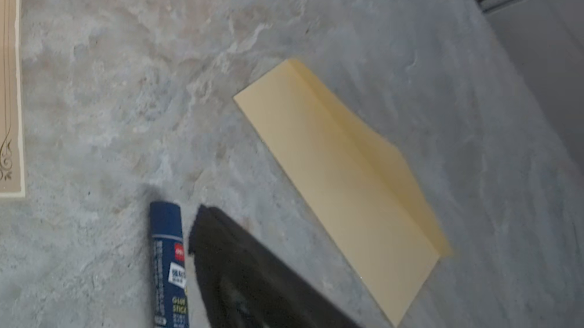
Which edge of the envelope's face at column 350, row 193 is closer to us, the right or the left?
Left.
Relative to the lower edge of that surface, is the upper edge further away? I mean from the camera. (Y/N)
Y
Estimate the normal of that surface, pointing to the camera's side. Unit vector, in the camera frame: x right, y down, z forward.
x=0.72, y=-0.25, z=-0.65
